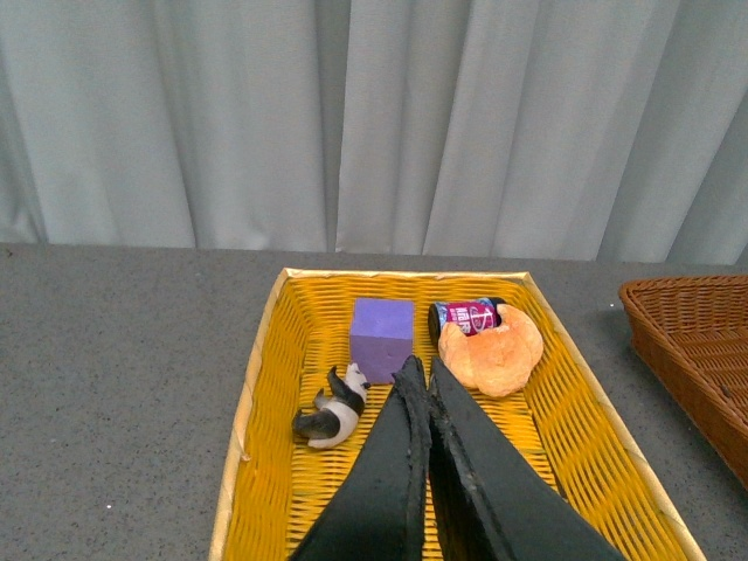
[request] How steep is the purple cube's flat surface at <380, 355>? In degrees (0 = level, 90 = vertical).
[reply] 89 degrees
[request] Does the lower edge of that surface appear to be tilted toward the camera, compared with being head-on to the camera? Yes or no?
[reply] no
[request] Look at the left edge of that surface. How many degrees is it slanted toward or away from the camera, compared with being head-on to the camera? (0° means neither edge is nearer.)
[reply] away by 4 degrees
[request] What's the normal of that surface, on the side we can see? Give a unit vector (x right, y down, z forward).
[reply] x=-0.06, y=0.57, z=-0.82
